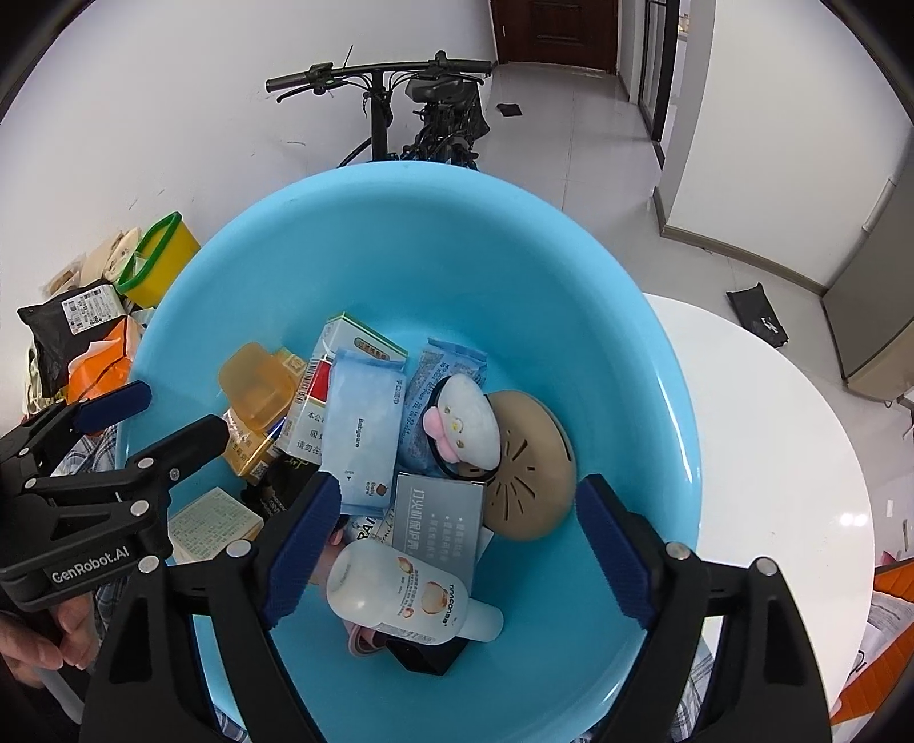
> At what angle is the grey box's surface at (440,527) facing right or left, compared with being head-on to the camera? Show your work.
Normal (right, down, forward): x=-0.16, y=-0.25, z=-0.95
Result: 12 degrees left
